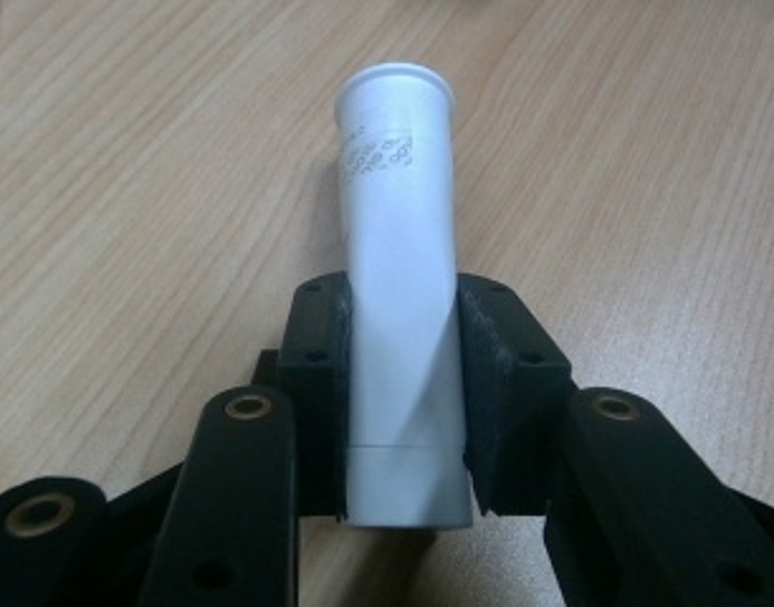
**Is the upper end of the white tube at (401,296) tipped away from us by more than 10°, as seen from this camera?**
Yes

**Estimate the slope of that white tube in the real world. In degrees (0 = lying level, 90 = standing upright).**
11°

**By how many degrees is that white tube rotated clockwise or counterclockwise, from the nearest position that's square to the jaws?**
0°

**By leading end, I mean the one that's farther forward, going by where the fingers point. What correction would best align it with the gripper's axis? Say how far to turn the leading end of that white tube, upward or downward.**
Turn it down by 58°

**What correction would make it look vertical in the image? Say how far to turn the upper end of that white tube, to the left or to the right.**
Turn it right by 2°

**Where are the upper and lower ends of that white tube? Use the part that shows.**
(395,63) and (407,527)

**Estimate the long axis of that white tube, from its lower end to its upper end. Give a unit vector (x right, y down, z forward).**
[-0.02, -0.97, 0.25]

